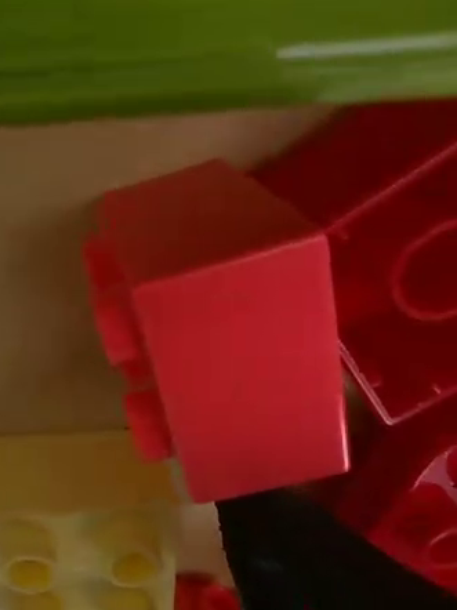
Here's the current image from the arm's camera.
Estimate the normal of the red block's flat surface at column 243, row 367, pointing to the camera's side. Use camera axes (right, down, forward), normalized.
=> [0.32, 0.53, -0.79]
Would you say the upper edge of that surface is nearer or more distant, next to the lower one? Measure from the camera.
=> Nearer.
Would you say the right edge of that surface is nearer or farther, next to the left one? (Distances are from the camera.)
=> Farther.
